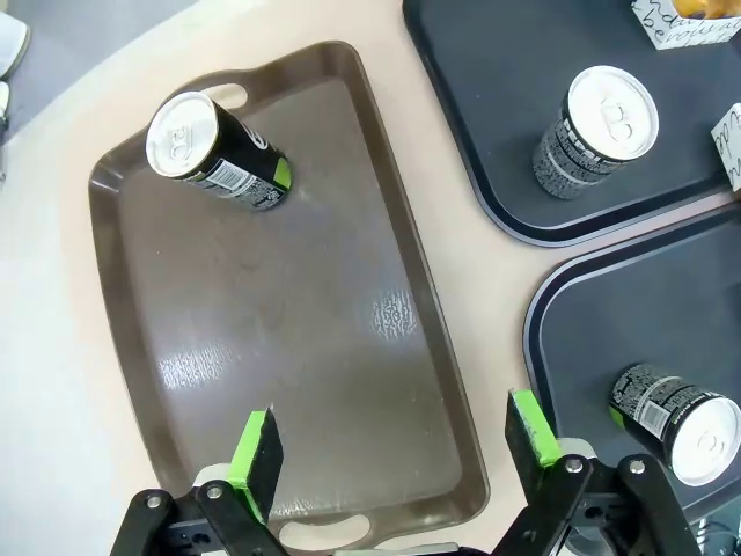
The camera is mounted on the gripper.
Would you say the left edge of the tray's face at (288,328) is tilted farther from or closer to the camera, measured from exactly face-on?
Farther.
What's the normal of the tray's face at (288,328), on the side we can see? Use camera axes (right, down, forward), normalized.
[-0.18, -0.01, -0.98]
